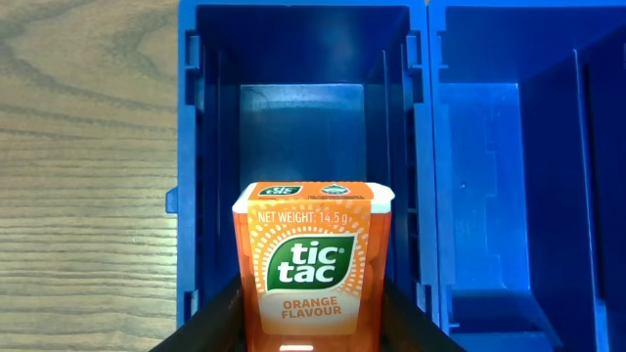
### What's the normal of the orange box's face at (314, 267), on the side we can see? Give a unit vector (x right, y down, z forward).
x=0.03, y=0.24, z=-0.97

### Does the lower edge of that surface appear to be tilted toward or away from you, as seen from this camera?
Away from me

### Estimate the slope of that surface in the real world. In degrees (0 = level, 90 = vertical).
19 deg

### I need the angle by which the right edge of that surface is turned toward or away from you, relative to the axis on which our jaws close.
Away from me by 4 deg

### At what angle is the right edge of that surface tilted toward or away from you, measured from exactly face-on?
Away from me by 2 deg

